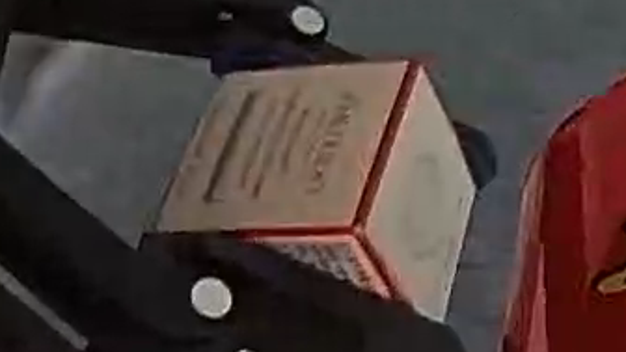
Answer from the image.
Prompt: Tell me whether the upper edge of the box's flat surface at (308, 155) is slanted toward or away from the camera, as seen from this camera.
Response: away

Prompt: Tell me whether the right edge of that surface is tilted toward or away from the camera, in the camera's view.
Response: toward

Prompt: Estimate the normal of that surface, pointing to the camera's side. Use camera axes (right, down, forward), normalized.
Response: x=-0.33, y=-0.68, z=-0.65

